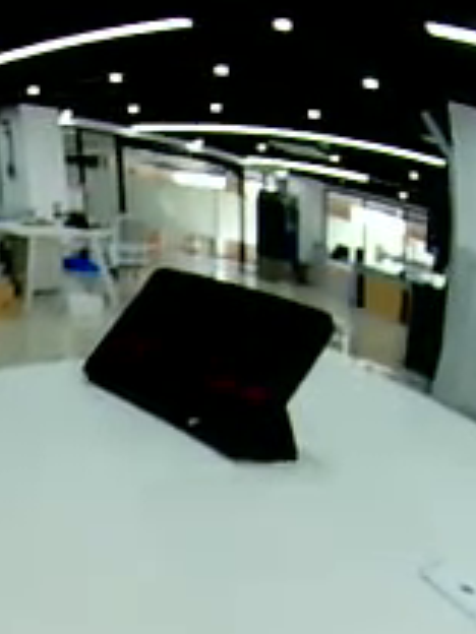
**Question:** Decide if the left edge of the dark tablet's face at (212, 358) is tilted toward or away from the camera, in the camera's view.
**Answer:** away from the camera

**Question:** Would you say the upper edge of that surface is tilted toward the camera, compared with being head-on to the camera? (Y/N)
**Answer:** N

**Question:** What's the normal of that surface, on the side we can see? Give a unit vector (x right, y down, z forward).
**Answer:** [-0.42, -0.62, -0.67]

